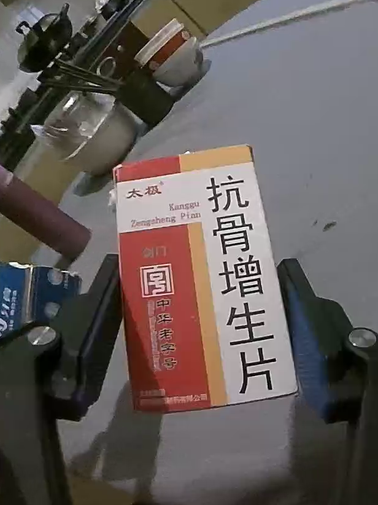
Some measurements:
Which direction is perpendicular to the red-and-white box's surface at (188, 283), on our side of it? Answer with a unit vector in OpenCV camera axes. (-0.14, -0.34, -0.93)
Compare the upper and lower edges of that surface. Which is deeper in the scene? Upper.
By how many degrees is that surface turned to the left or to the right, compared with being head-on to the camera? Left by 8 degrees.
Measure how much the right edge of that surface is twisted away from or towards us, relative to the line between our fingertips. Towards by 7 degrees.
